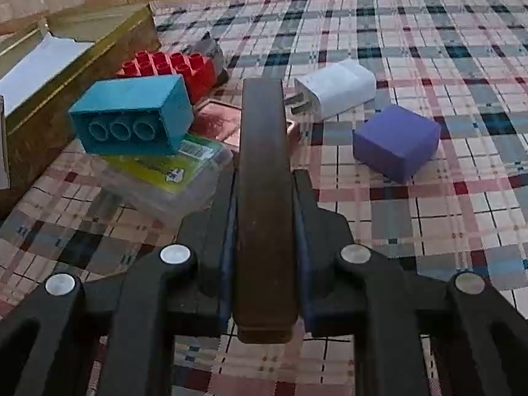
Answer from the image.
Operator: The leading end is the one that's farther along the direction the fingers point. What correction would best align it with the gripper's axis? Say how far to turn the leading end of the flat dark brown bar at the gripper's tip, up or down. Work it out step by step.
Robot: Ends: upper (x=265, y=76); lower (x=262, y=344)
Axis, lower to upper (right, down, forward): (0.01, -0.76, 0.65)
Fingers: (-0.01, -0.53, 0.85)
Result: Turn it 17° down
